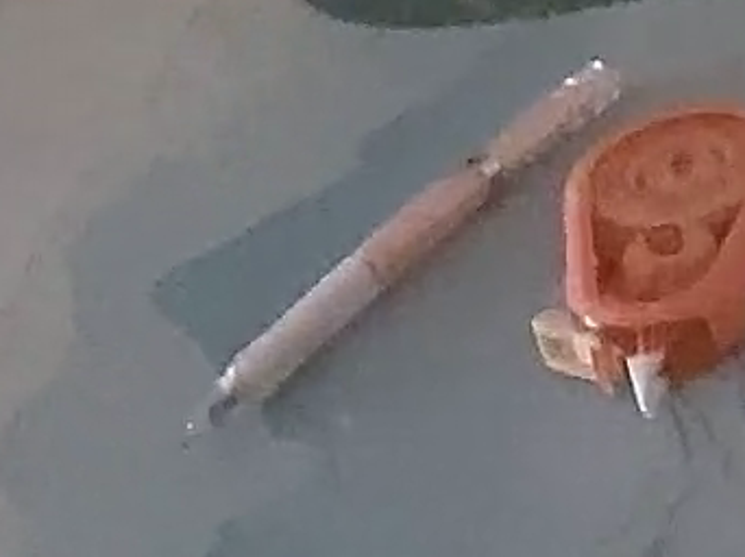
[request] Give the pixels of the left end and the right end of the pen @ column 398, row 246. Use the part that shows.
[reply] column 194, row 436 and column 615, row 71
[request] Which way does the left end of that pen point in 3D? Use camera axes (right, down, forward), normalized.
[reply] [-0.67, 0.59, -0.45]
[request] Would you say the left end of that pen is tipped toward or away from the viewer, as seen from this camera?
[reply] Toward.
